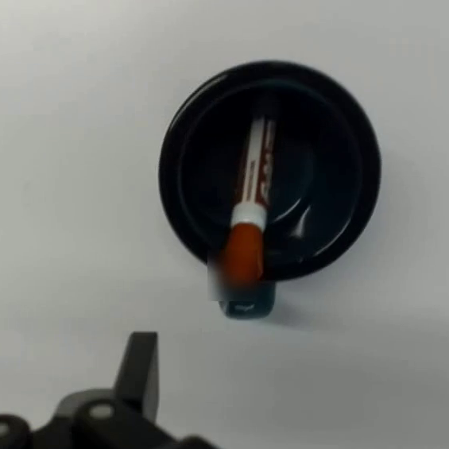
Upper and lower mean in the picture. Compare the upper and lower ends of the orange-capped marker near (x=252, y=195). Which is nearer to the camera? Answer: The lower end
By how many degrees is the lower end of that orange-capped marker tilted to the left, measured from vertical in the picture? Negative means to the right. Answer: 8
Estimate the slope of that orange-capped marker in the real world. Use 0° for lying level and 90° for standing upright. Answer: 47°
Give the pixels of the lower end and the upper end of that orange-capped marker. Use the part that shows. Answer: (x=239, y=288) and (x=265, y=97)
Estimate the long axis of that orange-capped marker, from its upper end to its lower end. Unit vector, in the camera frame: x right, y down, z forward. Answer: x=-0.13, y=0.78, z=-0.61
